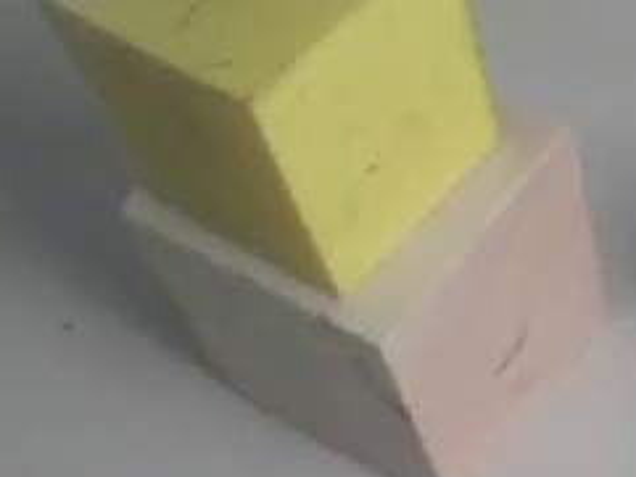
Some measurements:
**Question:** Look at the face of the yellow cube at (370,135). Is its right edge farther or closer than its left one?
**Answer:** Farther.

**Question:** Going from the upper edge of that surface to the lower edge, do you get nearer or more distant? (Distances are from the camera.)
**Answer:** More distant.

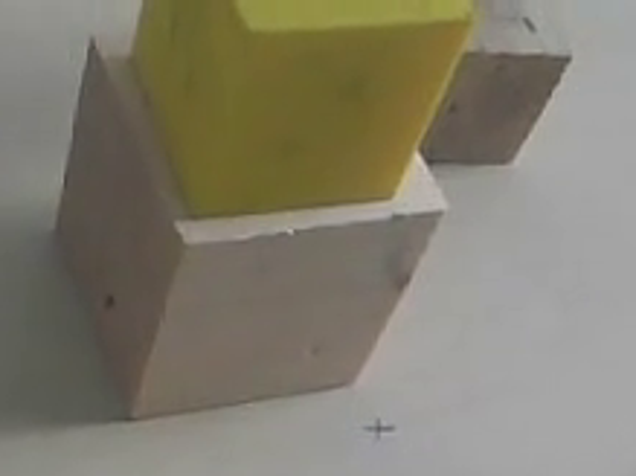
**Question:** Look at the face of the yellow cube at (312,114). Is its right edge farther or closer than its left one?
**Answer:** Farther.

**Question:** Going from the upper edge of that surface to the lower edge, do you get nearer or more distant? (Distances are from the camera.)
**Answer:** More distant.

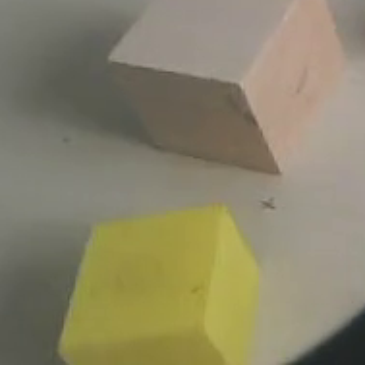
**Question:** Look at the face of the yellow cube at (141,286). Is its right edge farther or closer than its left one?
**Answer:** Closer.

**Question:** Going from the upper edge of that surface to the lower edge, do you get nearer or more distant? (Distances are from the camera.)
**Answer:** Nearer.

